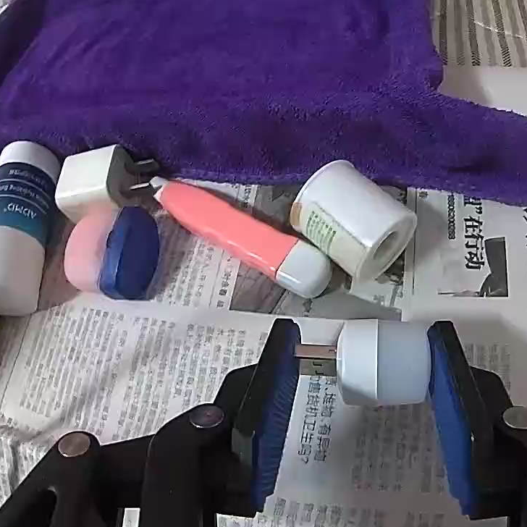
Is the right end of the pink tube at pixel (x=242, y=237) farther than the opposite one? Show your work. Ends: right (x=328, y=284); left (x=159, y=187)
Axis, left to right (right, down, forward): x=0.77, y=0.44, z=-0.47
Result: no
